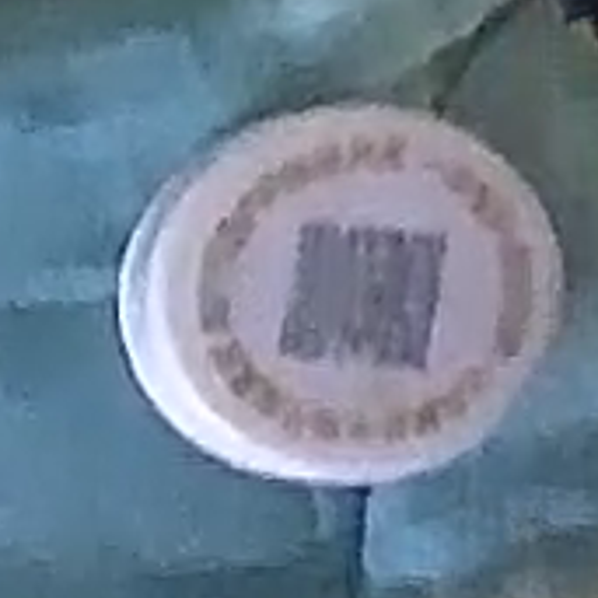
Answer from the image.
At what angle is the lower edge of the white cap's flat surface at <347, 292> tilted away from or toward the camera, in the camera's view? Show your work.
Normal (right, down, forward): [0.20, 0.03, -0.98]
Result: 1 degree away.

